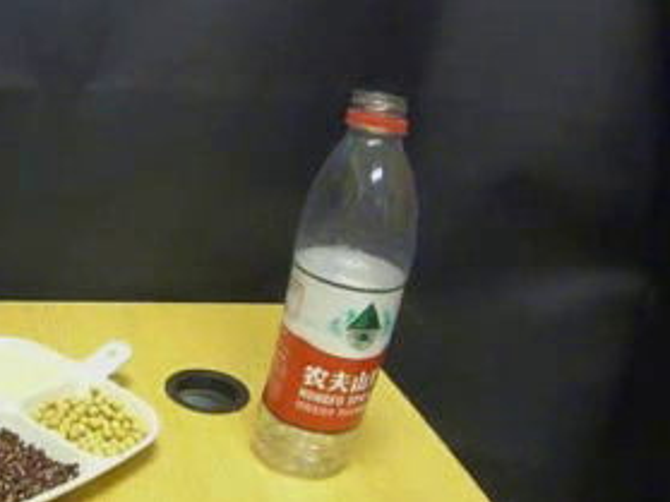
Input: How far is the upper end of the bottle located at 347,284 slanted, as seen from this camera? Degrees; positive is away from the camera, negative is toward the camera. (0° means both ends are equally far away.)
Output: -10
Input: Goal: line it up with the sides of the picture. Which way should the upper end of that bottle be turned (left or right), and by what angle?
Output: turn it 14° left
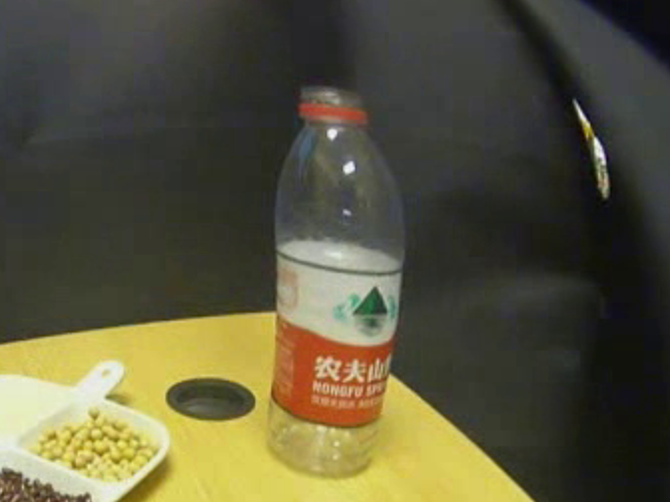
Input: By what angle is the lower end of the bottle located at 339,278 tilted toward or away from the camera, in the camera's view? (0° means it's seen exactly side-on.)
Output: 7° away
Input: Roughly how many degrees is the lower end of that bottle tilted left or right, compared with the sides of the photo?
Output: 1° left
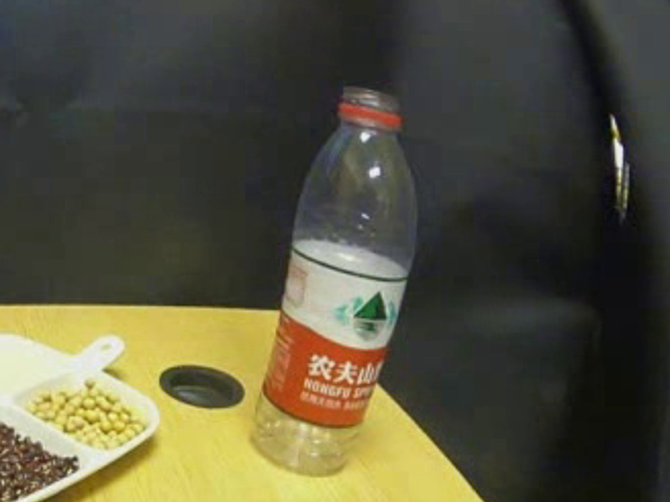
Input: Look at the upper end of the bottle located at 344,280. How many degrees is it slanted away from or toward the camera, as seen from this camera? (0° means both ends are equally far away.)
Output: 6° toward
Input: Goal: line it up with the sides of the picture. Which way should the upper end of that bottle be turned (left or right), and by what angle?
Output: turn it 11° left
